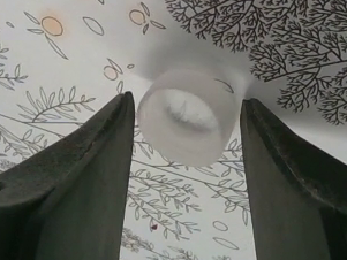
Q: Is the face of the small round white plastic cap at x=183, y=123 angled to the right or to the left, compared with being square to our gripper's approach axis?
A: Left
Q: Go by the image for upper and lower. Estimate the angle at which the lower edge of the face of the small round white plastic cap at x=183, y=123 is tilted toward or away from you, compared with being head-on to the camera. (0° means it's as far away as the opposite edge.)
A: 28° away
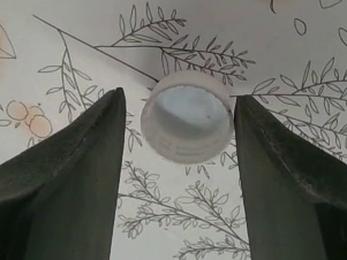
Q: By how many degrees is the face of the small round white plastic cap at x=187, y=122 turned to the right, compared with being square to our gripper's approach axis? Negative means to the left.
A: 1
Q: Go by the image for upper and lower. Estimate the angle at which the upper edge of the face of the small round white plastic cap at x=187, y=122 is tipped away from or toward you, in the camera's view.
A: 24° toward
